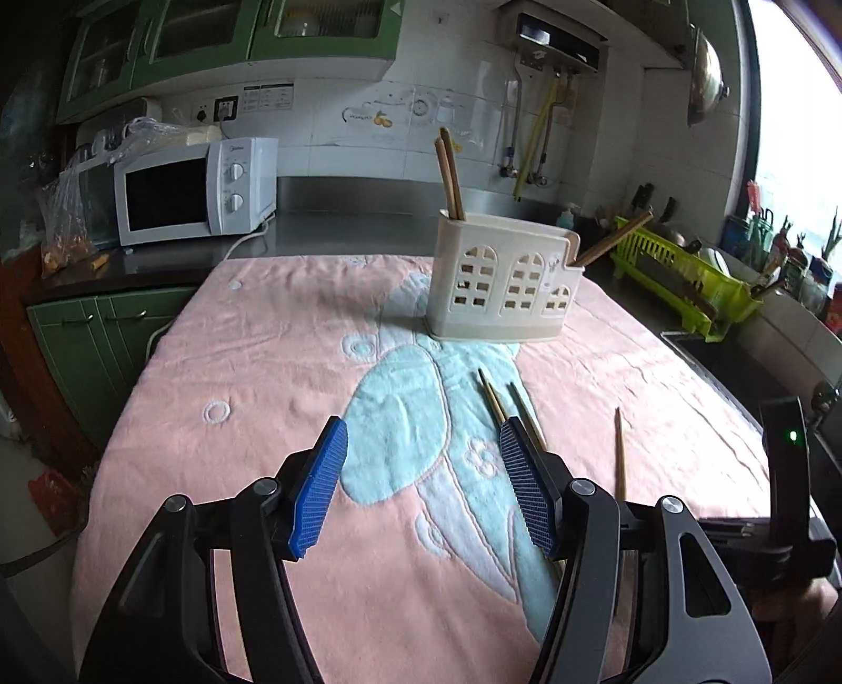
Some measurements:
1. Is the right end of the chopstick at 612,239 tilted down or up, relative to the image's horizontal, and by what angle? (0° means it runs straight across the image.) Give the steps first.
Ends: right 651,212; left 573,267
Result: Up by 35°
